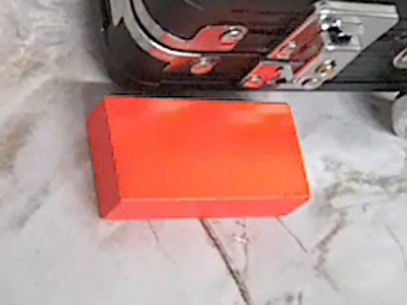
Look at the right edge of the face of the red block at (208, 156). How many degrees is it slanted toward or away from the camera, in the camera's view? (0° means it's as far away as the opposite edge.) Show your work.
Normal (right, down, forward): [0.44, -0.34, -0.83]
Result: away from the camera by 28 degrees
